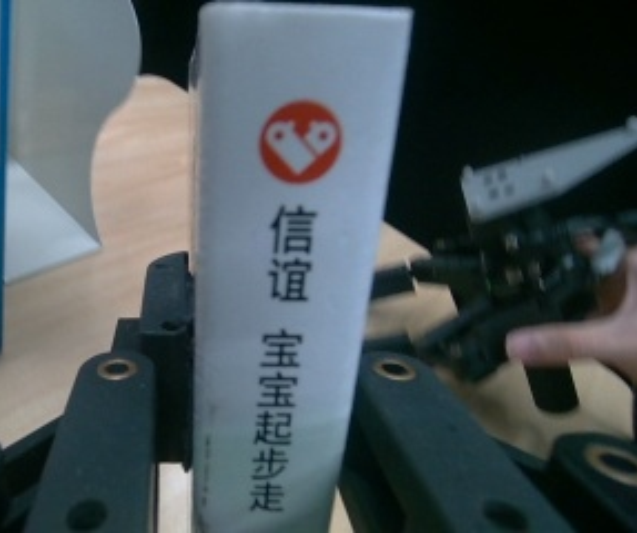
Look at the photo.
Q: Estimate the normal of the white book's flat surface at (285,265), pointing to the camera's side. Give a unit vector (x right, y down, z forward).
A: (0.22, 0.37, -0.90)
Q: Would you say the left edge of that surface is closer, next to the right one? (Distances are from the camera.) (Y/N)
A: Y
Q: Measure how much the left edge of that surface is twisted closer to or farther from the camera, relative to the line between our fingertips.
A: Farther by 2 degrees.
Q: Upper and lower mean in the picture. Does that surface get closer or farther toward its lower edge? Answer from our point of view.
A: Farther.
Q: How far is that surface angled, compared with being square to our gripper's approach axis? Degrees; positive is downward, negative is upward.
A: 4
